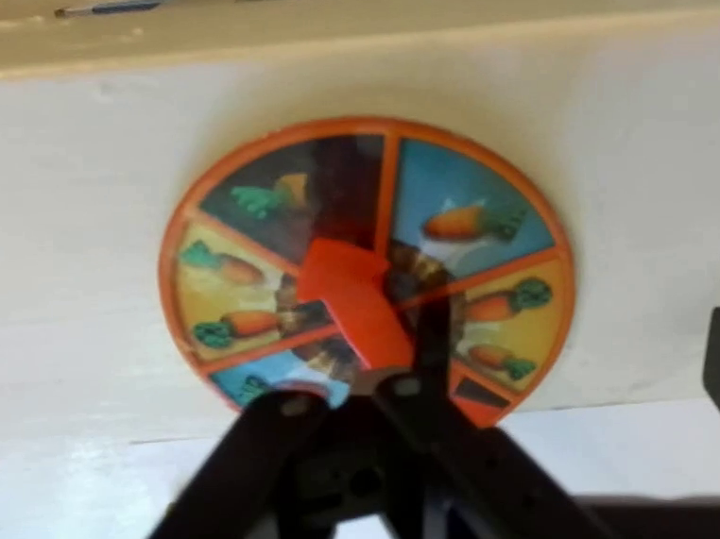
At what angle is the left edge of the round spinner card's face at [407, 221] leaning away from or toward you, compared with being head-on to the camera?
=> 0 degrees
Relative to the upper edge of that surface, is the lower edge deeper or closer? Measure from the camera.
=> deeper
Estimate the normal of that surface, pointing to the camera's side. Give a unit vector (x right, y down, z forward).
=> x=-0.06, y=0.50, z=-0.86
